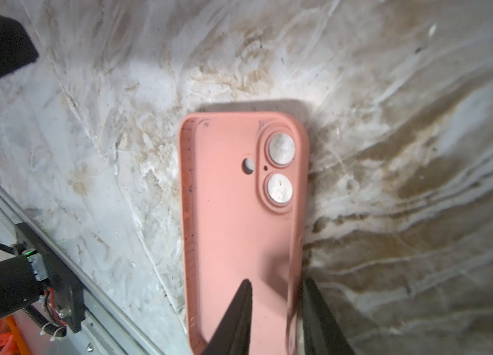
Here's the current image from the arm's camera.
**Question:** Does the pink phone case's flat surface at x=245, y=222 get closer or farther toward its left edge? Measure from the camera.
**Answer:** farther

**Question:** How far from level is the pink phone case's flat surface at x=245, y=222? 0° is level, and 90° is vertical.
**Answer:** 1 degree

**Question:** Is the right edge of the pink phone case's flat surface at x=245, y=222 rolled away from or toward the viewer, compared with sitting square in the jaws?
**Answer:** toward

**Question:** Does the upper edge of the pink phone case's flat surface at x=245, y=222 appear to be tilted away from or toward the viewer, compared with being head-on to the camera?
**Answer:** toward

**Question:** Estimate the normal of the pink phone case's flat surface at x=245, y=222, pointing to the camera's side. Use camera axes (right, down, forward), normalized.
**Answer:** (-0.60, 0.16, -0.79)

